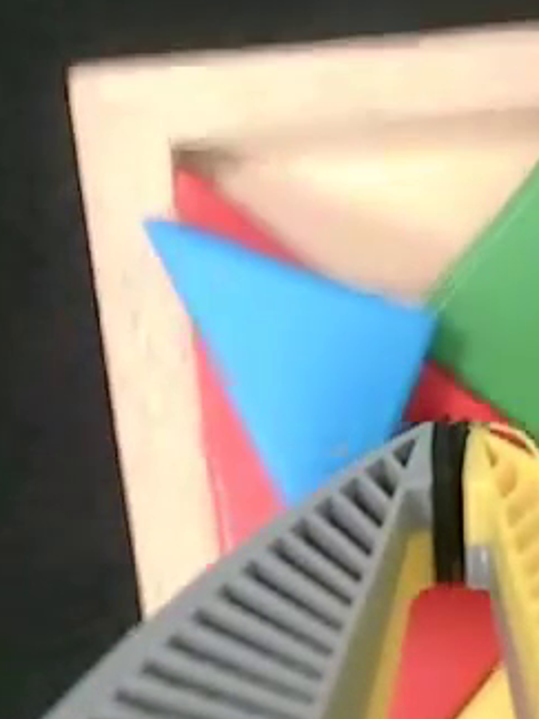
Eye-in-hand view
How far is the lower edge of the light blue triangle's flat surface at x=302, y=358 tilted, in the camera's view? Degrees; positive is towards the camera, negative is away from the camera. -5
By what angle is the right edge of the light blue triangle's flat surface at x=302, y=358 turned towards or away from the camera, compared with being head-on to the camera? towards by 10°
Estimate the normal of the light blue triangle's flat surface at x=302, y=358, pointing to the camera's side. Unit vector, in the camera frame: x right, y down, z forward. (-0.20, 0.09, -0.98)
